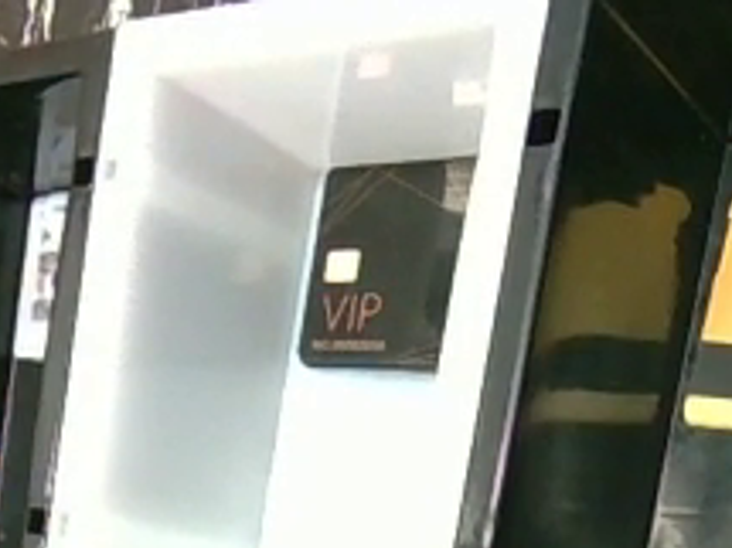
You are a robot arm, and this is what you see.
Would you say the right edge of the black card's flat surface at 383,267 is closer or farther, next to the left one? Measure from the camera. Closer
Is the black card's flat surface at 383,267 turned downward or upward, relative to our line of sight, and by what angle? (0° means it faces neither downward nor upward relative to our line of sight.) Up by 20°
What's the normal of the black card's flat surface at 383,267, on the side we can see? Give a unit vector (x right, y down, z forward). x=-0.54, y=-0.28, z=-0.79
